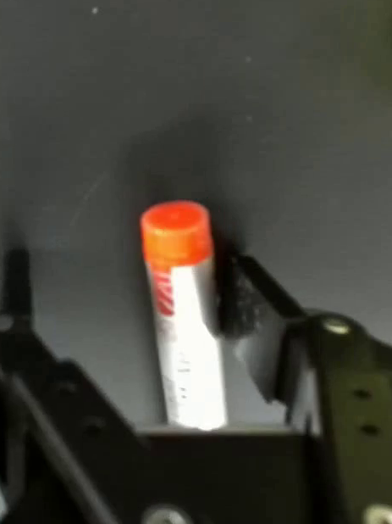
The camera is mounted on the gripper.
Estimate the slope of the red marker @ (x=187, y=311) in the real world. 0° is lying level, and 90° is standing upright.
4 degrees

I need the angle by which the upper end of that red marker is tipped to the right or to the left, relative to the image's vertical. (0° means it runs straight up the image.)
To the left by 6 degrees

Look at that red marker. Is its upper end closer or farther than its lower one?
Closer

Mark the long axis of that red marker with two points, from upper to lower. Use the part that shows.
(x=175, y=200) and (x=199, y=429)

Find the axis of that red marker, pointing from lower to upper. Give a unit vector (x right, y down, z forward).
x=-0.07, y=-0.86, z=-0.50

